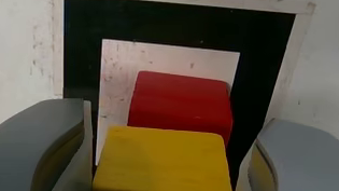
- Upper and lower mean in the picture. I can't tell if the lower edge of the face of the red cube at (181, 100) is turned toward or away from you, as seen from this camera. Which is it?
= Toward.
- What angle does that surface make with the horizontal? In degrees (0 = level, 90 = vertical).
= 88 deg.
